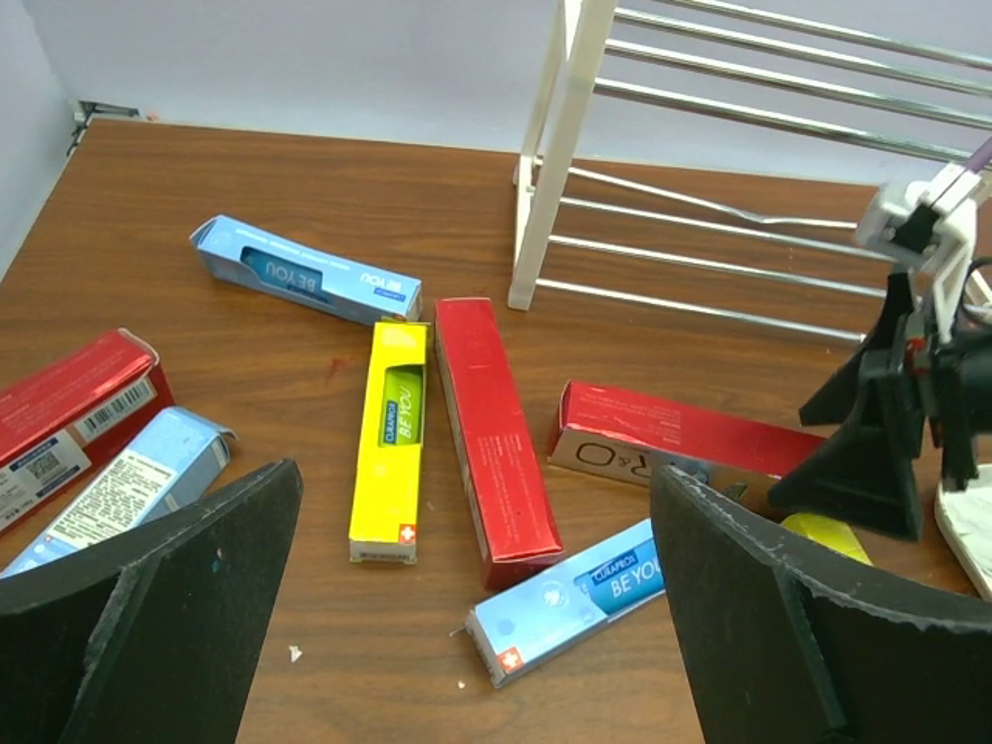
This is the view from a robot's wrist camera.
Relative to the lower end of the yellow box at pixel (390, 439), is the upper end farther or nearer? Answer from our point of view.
farther
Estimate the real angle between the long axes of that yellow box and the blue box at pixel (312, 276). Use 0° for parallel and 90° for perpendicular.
71°
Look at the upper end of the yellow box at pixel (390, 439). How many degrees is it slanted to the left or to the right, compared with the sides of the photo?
6° right
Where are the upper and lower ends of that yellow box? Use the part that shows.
(403, 321) and (377, 563)
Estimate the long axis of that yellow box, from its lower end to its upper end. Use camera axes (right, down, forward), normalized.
[-0.02, -0.75, 0.66]
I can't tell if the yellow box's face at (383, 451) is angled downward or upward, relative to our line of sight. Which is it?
up
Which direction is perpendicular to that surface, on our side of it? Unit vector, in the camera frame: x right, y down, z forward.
[0.14, -0.61, -0.78]
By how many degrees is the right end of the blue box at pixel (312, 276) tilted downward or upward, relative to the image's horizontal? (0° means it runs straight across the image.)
17° down
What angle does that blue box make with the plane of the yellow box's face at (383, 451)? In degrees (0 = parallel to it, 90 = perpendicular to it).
2°
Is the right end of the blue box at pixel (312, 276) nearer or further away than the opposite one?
nearer
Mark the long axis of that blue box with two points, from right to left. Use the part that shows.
(421, 310) and (190, 239)
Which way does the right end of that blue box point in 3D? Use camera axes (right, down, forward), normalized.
[0.95, 0.30, -0.11]
